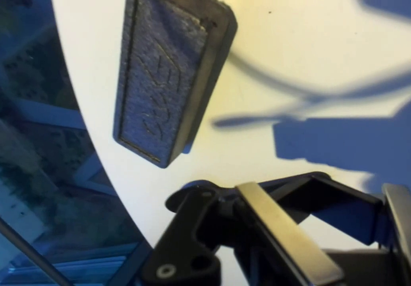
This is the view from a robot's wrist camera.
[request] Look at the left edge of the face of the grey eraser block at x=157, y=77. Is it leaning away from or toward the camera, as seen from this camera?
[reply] away
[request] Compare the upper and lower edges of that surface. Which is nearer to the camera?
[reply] upper
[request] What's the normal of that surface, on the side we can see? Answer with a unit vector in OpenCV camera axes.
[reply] x=-0.47, y=0.55, z=-0.69
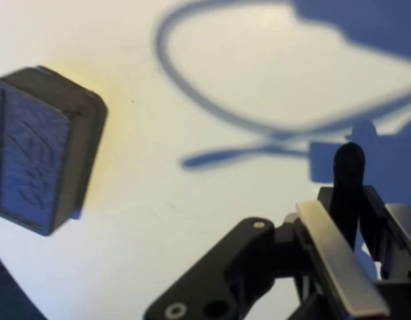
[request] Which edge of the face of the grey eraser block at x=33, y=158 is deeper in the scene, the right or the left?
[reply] left
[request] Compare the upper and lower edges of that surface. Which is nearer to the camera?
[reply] upper
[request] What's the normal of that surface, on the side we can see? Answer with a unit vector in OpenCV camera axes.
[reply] x=-0.35, y=0.49, z=-0.80
